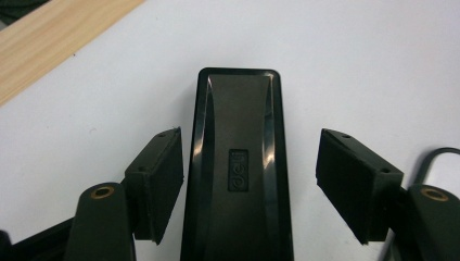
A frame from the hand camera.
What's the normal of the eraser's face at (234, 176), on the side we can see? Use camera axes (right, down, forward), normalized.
(0.00, -0.39, -0.92)
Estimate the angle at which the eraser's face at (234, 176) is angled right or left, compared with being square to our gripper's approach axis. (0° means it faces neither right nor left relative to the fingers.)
0 deg
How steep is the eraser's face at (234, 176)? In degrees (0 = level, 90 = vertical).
1 deg
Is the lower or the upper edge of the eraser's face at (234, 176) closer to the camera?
lower
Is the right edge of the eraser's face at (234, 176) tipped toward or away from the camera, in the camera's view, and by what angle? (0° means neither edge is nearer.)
away by 1 deg
